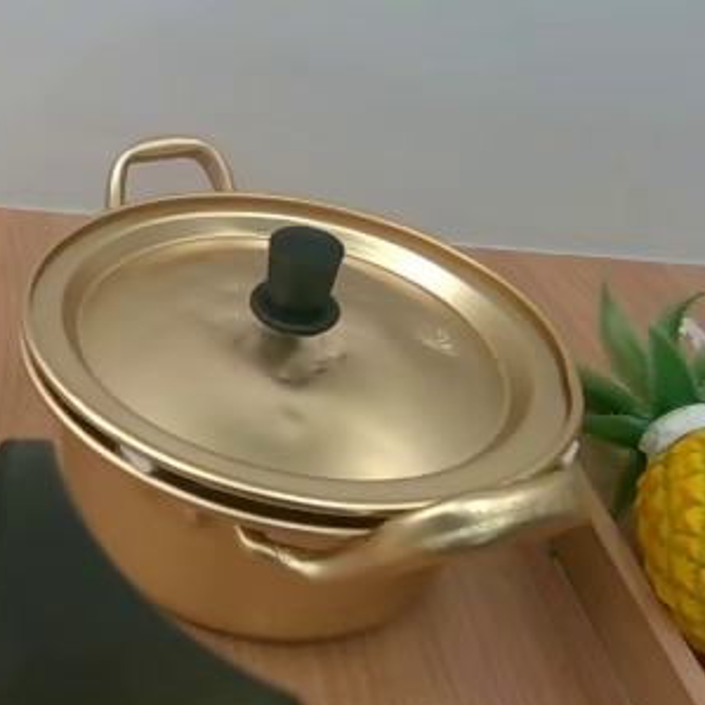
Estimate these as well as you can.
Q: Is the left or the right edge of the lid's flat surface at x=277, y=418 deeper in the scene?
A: right
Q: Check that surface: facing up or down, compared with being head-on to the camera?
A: up
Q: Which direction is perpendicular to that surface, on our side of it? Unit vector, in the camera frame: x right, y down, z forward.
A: [0.21, -0.82, -0.54]
